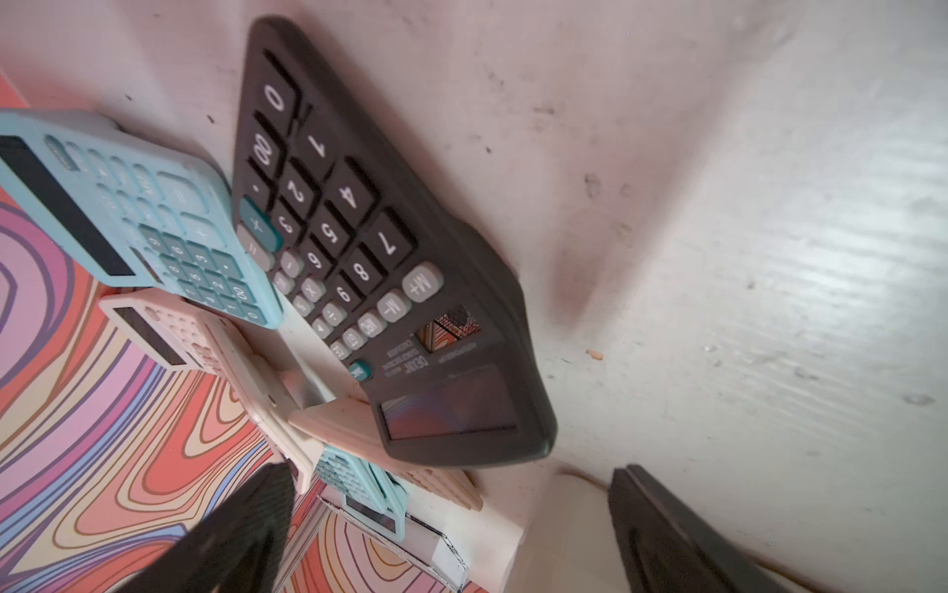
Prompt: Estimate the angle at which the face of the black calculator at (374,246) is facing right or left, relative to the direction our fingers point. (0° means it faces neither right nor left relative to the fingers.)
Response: Left by 30°.

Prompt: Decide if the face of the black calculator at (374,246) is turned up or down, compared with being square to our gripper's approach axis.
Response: Down.

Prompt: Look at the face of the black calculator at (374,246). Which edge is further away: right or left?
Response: The left edge.

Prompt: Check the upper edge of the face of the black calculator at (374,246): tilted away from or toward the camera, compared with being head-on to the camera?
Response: Toward the camera.

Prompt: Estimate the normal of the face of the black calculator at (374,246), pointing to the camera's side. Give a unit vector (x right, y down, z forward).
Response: x=-0.47, y=0.53, z=-0.70

